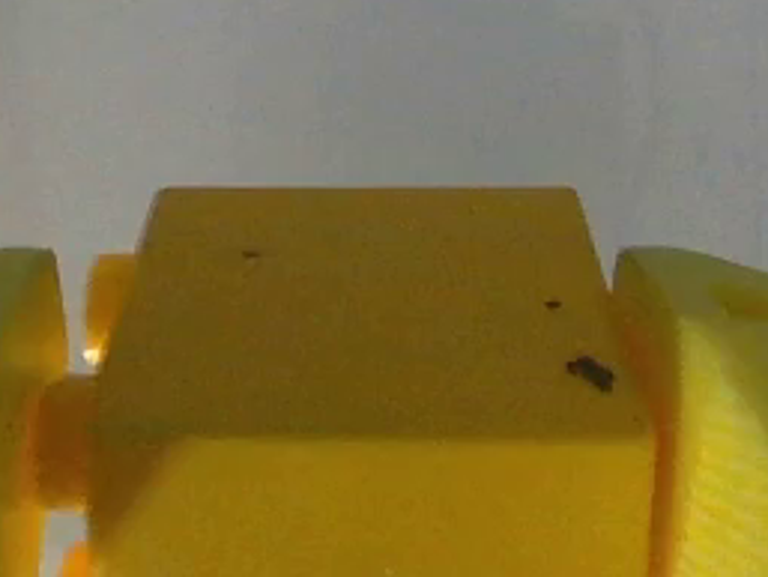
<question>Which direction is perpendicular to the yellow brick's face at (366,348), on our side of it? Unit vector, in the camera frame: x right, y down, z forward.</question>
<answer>[0.01, -0.79, -0.61]</answer>
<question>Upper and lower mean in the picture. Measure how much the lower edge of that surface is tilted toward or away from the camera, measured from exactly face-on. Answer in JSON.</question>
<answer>{"direction": "toward", "degrees": 49}</answer>
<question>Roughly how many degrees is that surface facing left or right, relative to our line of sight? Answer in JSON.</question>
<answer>{"direction": "none", "degrees": 0}</answer>
